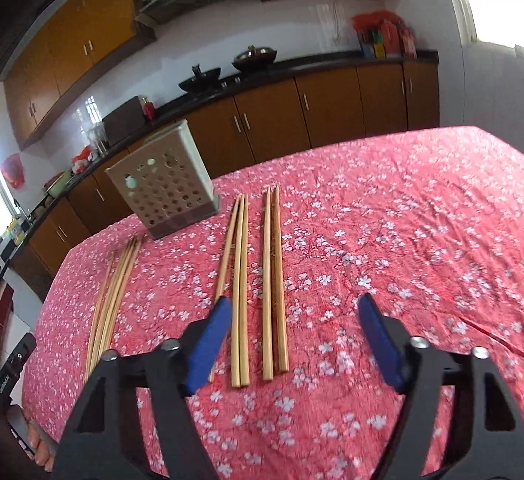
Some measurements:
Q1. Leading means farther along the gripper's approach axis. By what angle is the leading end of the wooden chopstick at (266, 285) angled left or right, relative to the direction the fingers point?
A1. Left by 5 degrees.

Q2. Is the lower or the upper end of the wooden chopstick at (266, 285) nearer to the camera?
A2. Lower.

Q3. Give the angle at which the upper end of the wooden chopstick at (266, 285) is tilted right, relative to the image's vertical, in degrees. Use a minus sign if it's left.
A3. 0

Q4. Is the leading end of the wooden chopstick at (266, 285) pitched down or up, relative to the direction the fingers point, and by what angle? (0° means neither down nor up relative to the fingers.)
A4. Up by 28 degrees.

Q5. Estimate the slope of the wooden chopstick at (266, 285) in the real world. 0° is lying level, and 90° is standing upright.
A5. 0 degrees.

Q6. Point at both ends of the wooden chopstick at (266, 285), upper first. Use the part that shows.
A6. (268, 188) and (268, 380)

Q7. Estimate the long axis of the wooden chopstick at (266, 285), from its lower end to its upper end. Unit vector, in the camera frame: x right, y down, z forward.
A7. [0.03, -0.68, 0.73]

